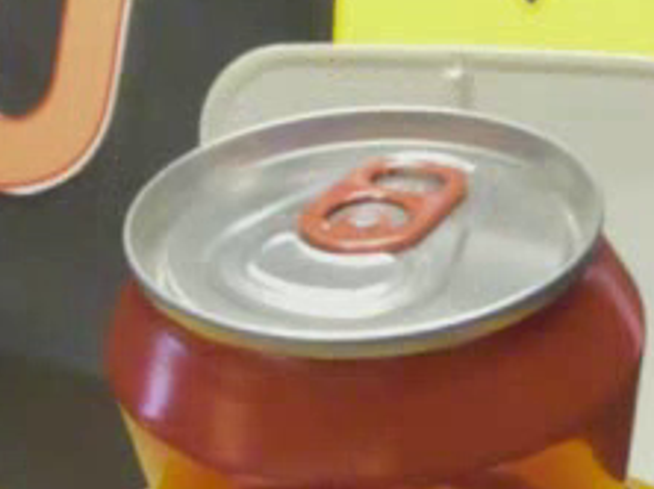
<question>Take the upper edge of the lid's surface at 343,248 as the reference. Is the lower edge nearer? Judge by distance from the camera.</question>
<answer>Yes</answer>
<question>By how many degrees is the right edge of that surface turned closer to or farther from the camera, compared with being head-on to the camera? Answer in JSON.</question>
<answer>{"direction": "closer", "degrees": 7}</answer>
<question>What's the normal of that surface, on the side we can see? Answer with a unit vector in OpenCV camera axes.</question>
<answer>[-0.09, -0.77, -0.63]</answer>
